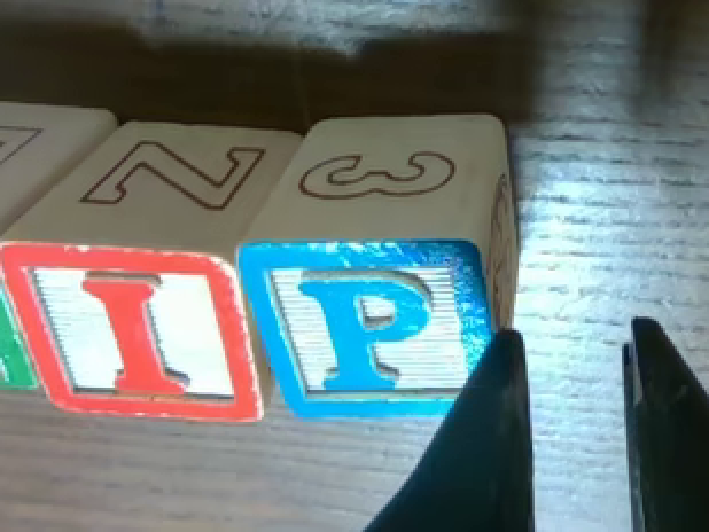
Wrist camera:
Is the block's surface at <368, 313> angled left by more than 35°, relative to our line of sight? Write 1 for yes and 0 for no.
0

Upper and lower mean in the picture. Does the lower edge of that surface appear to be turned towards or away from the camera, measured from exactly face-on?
Away

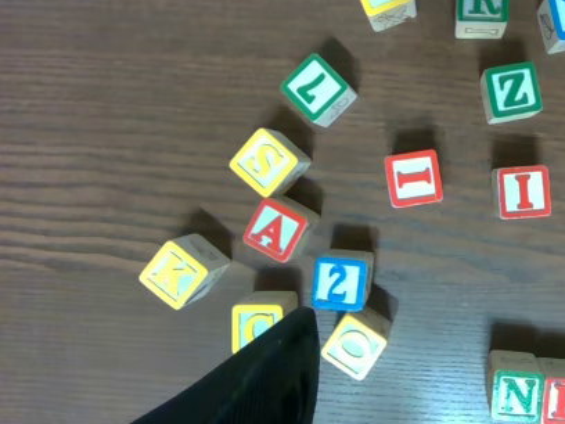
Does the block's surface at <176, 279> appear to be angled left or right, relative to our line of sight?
Left

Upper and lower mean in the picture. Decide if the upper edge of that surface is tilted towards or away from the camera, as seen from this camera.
Towards

